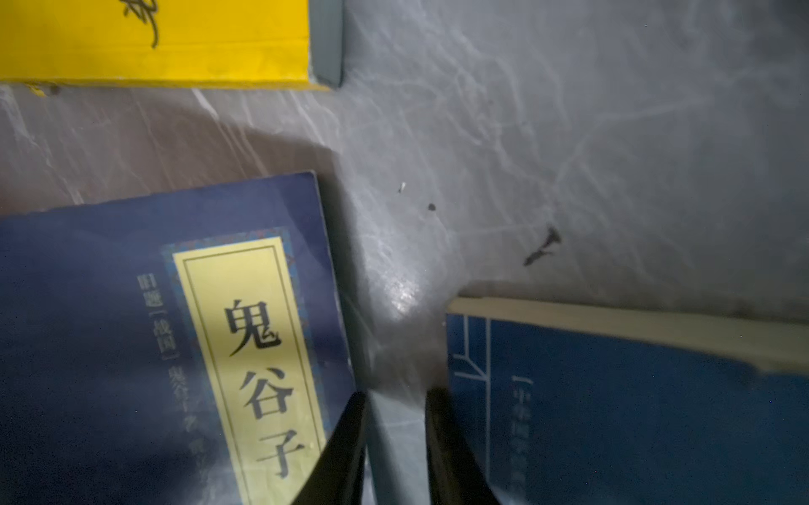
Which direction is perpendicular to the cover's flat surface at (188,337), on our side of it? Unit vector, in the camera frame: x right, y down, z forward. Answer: x=0.17, y=0.21, z=-0.96
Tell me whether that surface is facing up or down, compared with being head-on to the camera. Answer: down
